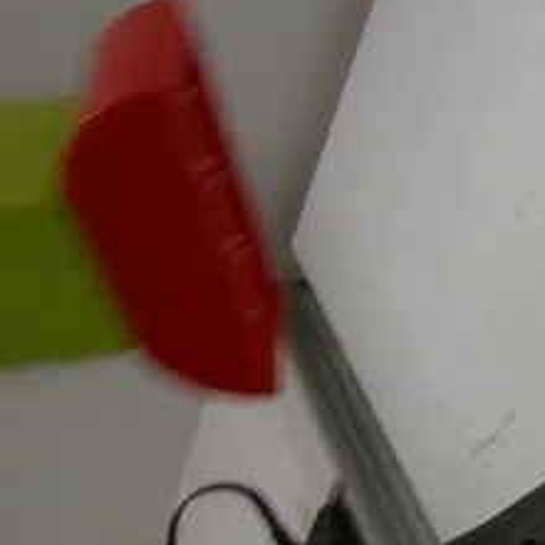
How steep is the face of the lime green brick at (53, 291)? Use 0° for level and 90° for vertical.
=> 78 deg
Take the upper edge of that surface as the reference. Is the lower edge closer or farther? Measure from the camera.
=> farther
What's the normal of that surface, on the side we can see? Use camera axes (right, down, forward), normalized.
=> x=0.00, y=0.57, z=-0.82
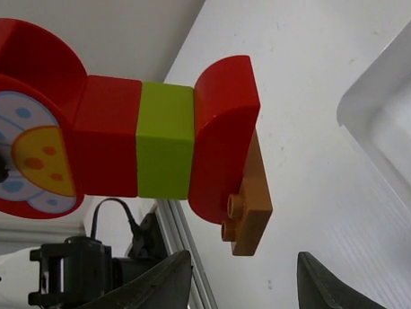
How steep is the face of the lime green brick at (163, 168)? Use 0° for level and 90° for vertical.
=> 76 deg
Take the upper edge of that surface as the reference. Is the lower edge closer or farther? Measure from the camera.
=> farther
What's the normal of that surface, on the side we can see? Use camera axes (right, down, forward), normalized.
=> x=0.04, y=0.63, z=-0.77
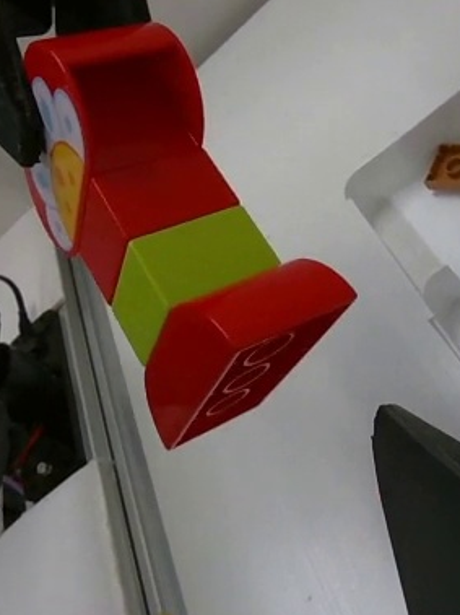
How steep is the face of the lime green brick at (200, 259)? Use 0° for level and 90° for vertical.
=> 51 deg
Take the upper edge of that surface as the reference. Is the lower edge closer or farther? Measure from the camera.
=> closer
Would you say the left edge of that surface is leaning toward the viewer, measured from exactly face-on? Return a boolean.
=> true
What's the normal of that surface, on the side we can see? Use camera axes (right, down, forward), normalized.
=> x=0.26, y=-0.48, z=-0.84
